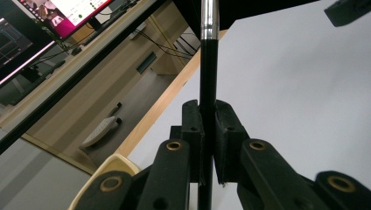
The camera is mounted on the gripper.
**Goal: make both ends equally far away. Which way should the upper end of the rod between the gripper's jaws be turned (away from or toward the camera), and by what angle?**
turn it 6 degrees away from the camera

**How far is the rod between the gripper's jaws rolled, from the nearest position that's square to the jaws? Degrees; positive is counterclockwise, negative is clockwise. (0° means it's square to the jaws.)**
0

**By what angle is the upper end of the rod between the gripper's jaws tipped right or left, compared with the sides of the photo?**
0 degrees

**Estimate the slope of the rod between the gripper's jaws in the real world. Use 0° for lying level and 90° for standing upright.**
44 degrees

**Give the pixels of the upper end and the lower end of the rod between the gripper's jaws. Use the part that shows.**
208,0 and 207,209

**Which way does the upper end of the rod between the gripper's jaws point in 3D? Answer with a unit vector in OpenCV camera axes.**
(0.00, -1.00, -0.08)

